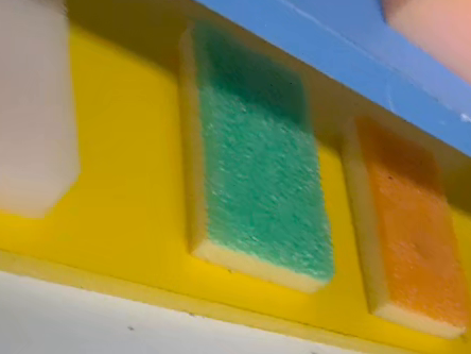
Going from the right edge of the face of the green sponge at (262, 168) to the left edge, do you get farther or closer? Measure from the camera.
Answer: closer
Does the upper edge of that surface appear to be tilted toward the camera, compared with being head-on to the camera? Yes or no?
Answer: no
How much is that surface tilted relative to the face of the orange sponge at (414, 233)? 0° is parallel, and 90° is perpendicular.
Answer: 0 degrees
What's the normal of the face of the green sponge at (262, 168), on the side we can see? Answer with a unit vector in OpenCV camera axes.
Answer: x=0.58, y=-0.52, z=-0.63
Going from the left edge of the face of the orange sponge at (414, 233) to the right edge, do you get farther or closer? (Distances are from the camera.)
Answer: farther
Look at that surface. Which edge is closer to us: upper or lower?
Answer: the lower edge
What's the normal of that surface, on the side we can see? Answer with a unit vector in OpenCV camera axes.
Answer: x=0.57, y=-0.52, z=-0.64
